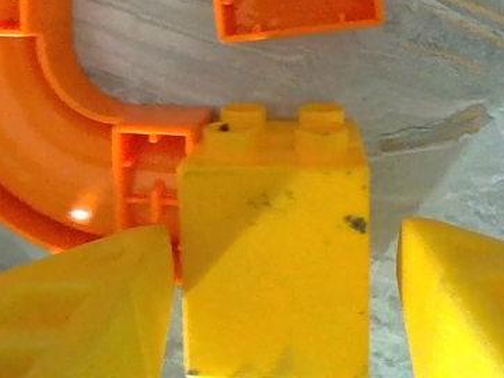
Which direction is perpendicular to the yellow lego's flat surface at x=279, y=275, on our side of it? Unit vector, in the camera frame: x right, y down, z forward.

x=-0.14, y=0.36, z=-0.92

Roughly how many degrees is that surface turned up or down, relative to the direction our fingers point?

up by 19°

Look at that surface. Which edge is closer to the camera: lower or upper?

upper

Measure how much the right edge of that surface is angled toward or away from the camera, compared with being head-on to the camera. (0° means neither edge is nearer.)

toward by 6°

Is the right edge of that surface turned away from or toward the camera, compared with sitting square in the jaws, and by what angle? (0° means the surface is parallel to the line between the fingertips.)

toward by 5°

